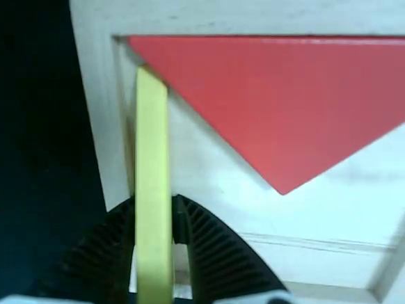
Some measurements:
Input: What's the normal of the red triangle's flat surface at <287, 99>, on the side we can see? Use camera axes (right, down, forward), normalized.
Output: x=-0.03, y=0.48, z=-0.88
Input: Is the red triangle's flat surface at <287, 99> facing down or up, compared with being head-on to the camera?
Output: Down.
